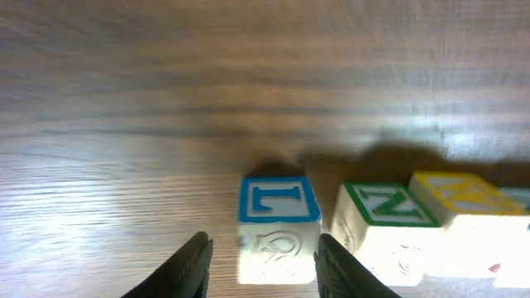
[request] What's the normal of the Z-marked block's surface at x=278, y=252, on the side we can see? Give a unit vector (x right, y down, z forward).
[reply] x=0.00, y=0.36, z=-0.93
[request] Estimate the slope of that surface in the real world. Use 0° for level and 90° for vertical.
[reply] 4°
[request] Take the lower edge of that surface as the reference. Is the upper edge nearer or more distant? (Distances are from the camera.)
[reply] nearer
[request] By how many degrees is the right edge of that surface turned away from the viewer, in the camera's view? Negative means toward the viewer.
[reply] 3
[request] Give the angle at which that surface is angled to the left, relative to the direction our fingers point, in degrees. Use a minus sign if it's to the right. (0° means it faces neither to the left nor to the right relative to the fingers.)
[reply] 0
